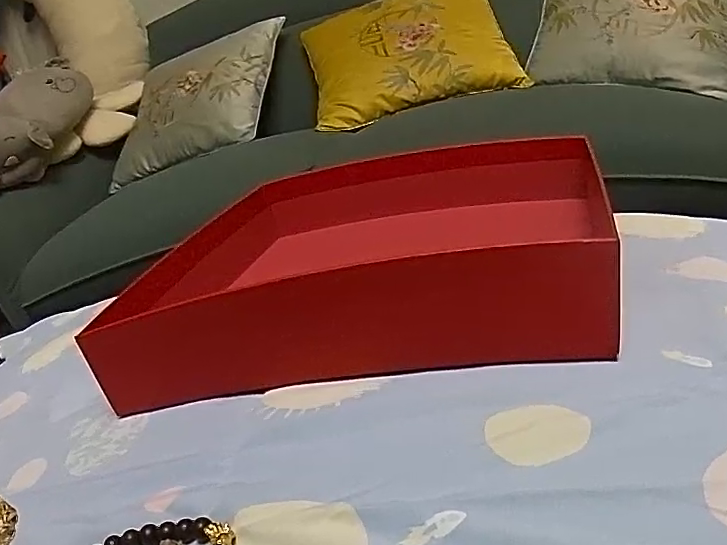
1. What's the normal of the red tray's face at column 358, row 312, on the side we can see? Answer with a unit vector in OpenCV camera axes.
x=-0.24, y=0.41, z=-0.88
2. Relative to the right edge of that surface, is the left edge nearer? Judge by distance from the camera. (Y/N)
N
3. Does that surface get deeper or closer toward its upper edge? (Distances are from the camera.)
closer
